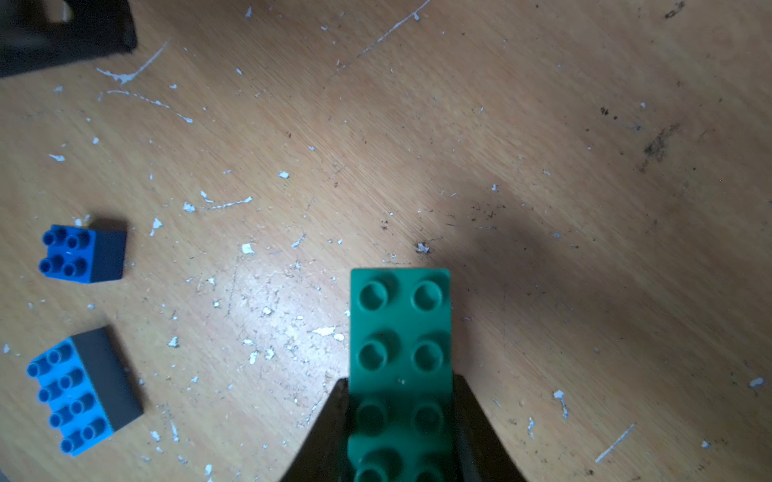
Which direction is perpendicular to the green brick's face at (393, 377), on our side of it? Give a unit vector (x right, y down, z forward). [-0.03, -0.15, -0.99]
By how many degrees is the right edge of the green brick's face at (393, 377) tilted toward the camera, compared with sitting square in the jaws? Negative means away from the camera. 1
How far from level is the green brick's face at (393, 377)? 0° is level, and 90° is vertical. 9°
